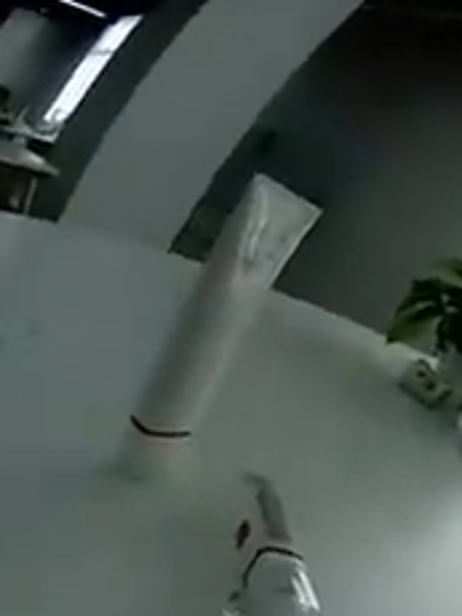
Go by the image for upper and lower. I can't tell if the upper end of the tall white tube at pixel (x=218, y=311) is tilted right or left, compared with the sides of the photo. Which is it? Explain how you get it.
Ends: upper (x=291, y=188); lower (x=157, y=442)
Result: right
